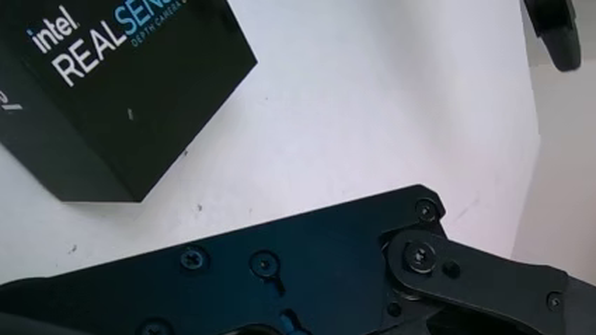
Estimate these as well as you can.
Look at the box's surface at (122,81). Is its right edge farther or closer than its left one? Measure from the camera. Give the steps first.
Normal (right, down, forward): x=0.76, y=-0.02, z=-0.65
Result: Farther

